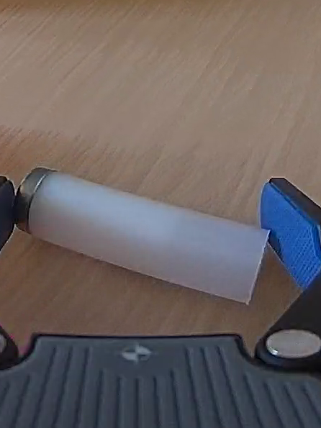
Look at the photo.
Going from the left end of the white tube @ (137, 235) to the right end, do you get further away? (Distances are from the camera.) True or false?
false
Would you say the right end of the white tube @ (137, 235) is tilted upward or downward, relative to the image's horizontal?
down
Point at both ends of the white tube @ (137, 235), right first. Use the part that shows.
(259, 271) and (18, 192)
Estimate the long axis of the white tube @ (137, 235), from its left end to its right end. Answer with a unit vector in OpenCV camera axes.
x=0.94, y=0.30, z=-0.17
